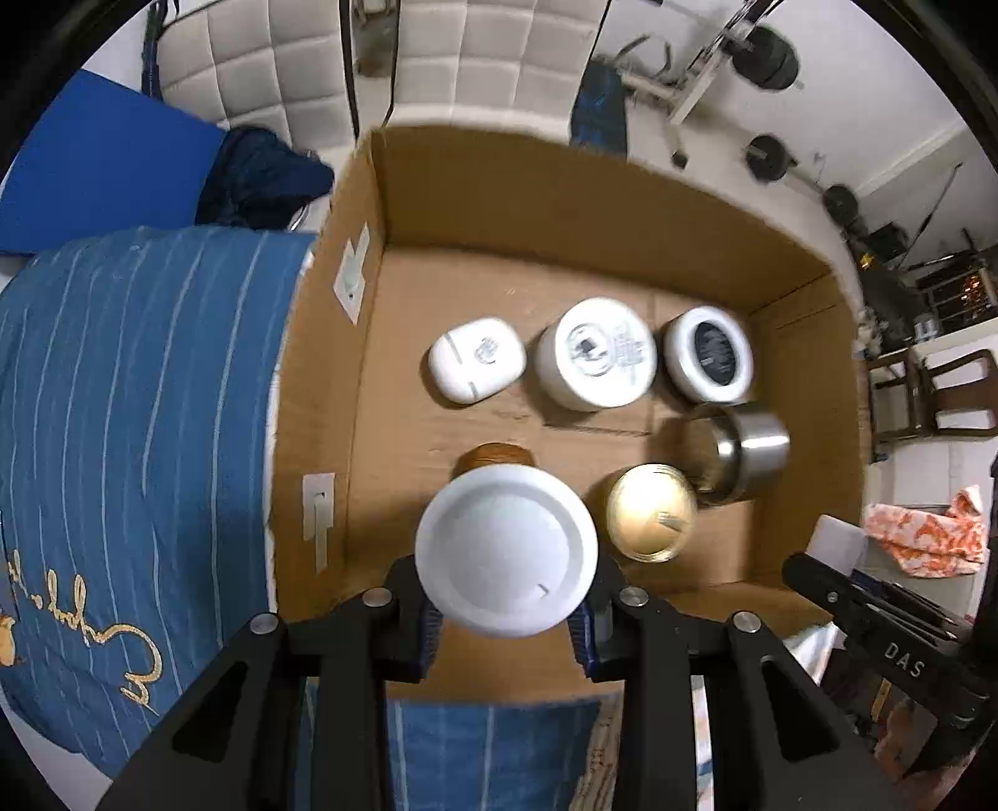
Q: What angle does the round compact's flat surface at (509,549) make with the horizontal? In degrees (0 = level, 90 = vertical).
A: 9°
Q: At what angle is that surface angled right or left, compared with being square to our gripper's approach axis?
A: 0°
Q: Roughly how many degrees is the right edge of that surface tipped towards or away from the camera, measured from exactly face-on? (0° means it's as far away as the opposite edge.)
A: away from the camera by 2°
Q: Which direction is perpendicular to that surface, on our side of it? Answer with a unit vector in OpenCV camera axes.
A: (0.01, -0.22, -0.97)
